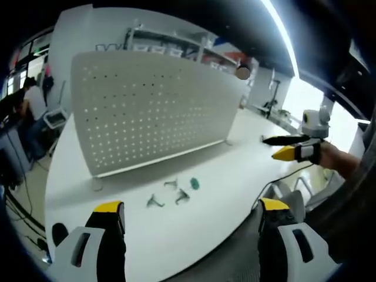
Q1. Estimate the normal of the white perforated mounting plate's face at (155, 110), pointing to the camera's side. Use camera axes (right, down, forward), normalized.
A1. [0.60, 0.51, -0.61]

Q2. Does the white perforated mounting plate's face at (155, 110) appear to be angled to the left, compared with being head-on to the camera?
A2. No.

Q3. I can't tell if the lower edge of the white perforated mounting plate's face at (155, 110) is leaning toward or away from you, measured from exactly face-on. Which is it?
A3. Away.

